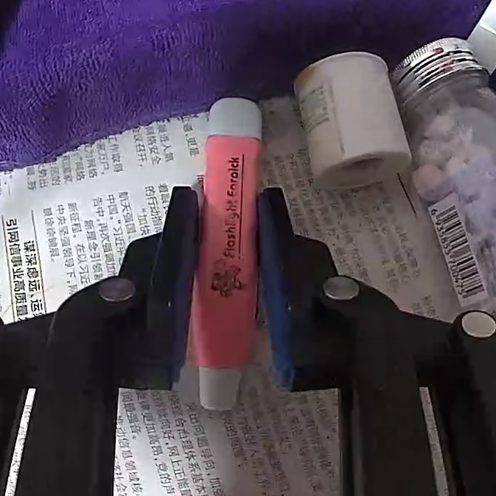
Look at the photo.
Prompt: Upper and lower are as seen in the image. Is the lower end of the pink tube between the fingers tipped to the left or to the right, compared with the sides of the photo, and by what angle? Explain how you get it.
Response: Ends: lower 215,410; upper 239,98
Result: Left by 4°

